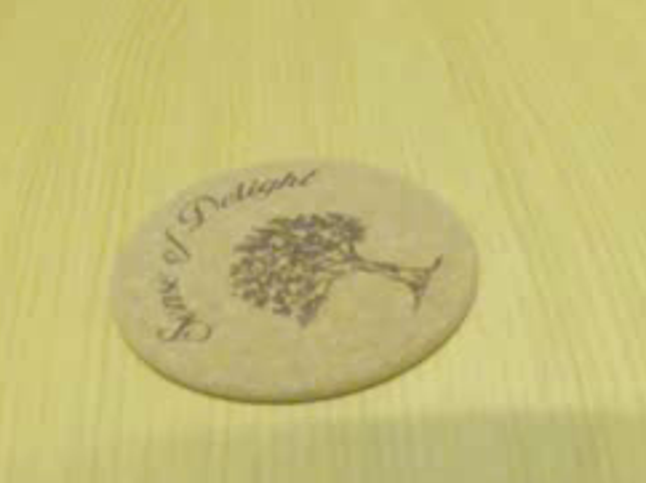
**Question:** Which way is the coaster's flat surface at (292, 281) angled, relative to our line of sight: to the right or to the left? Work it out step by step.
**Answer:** Normal (right, down, forward): [-0.10, -0.70, -0.71]
Result: Left.

